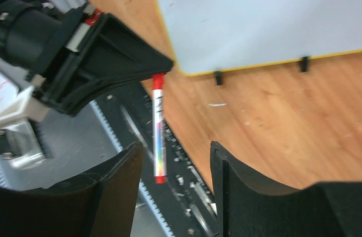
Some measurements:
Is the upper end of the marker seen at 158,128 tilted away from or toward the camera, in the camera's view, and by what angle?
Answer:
4° away
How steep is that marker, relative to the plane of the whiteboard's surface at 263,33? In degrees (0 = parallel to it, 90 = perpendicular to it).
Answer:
55°
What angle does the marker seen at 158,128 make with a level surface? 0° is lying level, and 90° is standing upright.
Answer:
1°
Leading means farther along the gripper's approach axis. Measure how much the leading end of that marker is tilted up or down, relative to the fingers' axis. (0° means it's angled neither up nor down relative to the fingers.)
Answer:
34° up
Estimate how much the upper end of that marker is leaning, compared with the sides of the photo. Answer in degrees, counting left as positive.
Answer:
2
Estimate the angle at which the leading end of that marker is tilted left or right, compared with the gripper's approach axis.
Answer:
3° left
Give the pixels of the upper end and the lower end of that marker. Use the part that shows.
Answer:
157,73 and 160,183
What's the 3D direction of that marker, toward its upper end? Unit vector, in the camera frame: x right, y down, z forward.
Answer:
(-0.04, -0.99, 0.11)
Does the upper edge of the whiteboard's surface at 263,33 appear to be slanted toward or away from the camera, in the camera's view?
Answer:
toward
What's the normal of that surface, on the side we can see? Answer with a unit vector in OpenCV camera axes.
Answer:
(-0.11, 0.76, -0.65)
